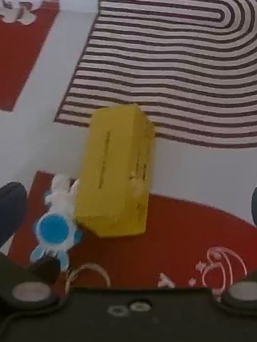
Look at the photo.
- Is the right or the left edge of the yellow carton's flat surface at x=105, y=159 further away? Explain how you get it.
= Normal (right, down, forward): [-0.37, -0.36, -0.85]
Result: the left edge
